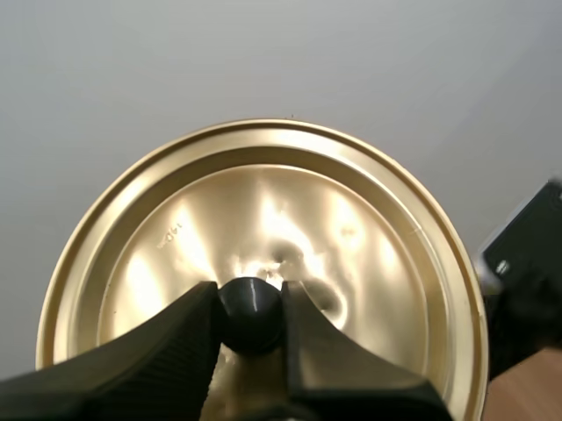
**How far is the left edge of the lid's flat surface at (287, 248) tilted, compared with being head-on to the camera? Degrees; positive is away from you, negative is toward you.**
2

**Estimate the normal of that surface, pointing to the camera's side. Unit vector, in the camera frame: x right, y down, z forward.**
(-0.05, -0.25, -0.97)

